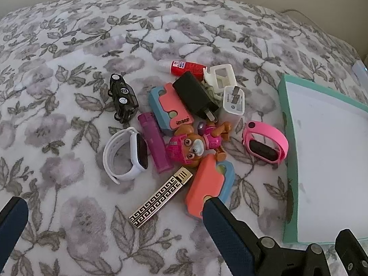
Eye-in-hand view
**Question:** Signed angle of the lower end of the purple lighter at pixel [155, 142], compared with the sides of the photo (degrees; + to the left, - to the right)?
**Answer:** -18

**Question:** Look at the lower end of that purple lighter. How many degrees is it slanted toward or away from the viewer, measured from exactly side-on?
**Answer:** 27 deg toward the viewer

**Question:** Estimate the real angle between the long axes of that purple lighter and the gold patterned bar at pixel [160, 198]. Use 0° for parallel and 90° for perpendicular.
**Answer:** 61 deg

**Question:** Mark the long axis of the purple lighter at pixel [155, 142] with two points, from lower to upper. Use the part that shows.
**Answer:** [165, 172] and [145, 112]

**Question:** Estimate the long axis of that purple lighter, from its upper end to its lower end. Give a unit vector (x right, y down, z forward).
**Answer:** [0.35, 0.84, -0.41]

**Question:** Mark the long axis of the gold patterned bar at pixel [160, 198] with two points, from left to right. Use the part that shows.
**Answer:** [131, 224] and [188, 169]

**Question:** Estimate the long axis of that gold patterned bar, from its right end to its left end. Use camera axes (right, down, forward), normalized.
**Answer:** [-0.65, 0.65, -0.40]

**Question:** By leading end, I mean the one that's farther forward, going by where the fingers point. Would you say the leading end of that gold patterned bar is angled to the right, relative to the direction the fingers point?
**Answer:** Yep

